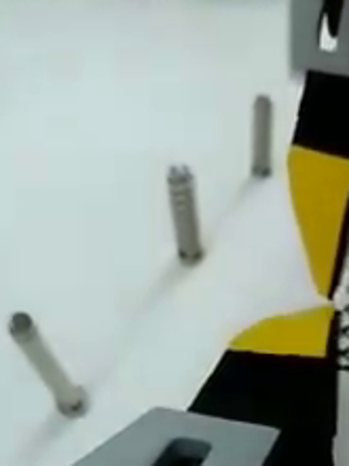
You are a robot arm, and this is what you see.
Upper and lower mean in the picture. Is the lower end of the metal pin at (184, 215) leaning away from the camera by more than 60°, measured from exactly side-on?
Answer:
no
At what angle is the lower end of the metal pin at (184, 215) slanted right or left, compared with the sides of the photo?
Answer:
7° right
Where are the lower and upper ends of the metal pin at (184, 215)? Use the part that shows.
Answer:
(192, 263) and (179, 165)
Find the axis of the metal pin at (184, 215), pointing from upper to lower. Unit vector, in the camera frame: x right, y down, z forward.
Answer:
[0.11, 0.74, 0.66]
